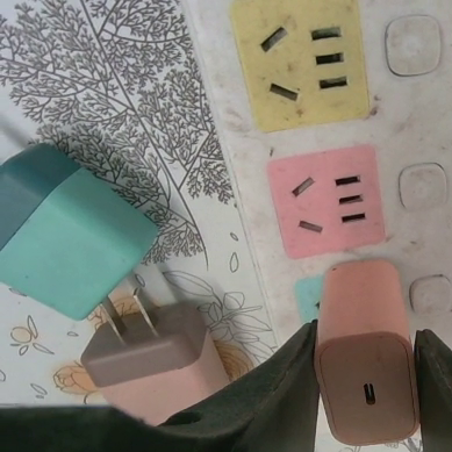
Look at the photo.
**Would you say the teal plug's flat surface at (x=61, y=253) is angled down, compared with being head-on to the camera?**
Yes

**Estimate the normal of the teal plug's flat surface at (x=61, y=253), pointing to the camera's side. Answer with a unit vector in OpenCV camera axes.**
(-0.06, 0.41, -0.91)

